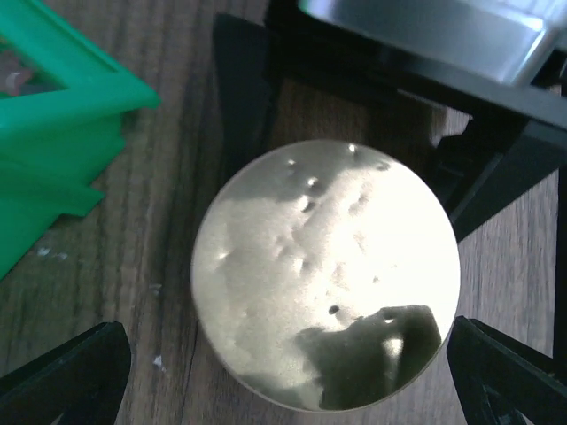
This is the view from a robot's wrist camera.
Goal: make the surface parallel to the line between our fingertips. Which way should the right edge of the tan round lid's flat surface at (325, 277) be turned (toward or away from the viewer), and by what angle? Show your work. Normal (right, down, forward): (0.04, -0.15, -0.99)
Line between the fingertips: (1.00, -0.01, -0.02)
Result: turn it toward the viewer by 3 deg
